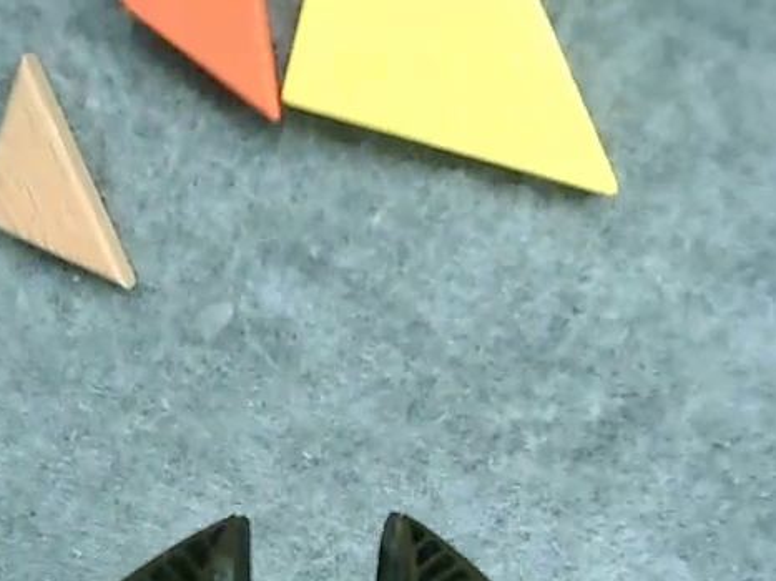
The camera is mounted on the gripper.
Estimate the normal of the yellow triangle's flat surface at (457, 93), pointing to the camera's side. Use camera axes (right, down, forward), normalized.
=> x=0.11, y=0.26, z=-0.96
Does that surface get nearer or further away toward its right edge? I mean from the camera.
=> Further away.
